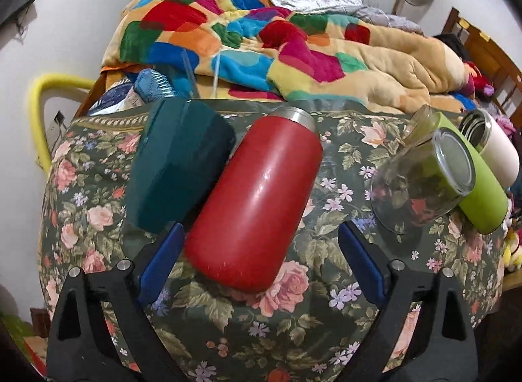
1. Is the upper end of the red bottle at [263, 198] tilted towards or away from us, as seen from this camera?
away
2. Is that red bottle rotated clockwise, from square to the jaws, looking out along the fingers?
yes
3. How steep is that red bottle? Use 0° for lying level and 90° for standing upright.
1°
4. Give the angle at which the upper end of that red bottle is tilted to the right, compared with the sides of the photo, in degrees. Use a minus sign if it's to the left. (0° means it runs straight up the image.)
24
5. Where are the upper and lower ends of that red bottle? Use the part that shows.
[301, 109] and [223, 284]
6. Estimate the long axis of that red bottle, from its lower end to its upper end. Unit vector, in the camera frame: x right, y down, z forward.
x=0.39, y=-0.87, z=0.30
